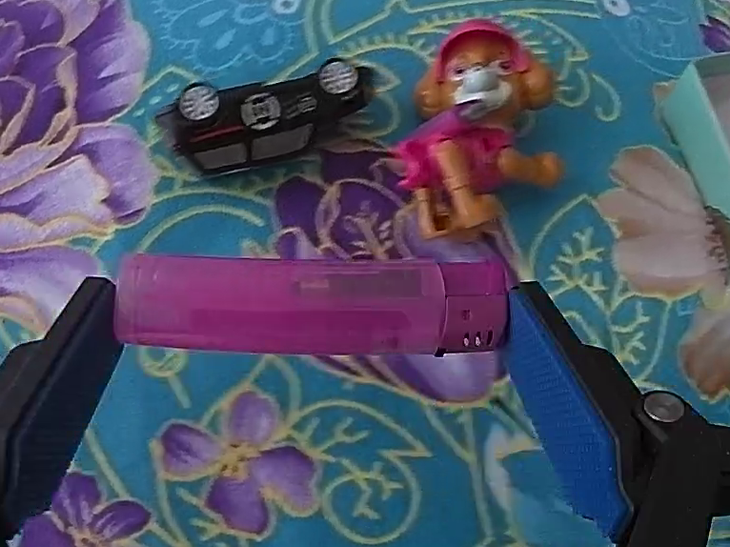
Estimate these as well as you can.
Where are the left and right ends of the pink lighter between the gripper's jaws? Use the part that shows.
(x=114, y=305) and (x=513, y=301)
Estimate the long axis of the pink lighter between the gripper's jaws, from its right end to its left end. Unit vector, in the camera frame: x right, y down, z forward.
x=-0.98, y=0.01, z=-0.19
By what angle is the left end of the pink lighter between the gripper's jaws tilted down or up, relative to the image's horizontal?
1 degree down
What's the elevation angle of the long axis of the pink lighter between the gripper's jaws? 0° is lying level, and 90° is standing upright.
4 degrees
